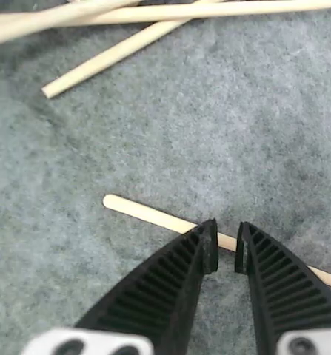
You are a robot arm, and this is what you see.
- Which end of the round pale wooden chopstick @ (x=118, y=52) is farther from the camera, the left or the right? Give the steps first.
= Ends: right (x=188, y=13); left (x=44, y=93)
Axis, left to right (right, down, forward): x=0.78, y=-0.60, z=0.18
Result: right
